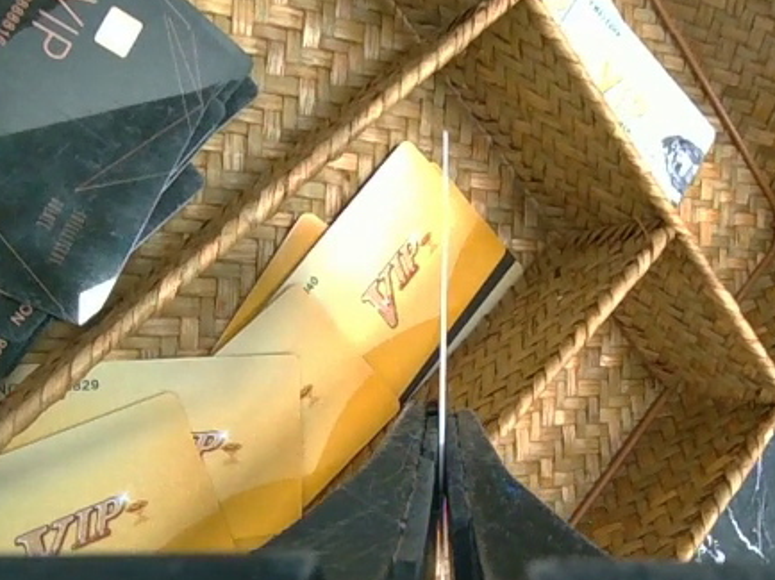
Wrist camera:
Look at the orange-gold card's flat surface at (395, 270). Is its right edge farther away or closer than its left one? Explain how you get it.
Normal (right, down, forward): [0.43, 0.00, -0.90]
Result: Farther away
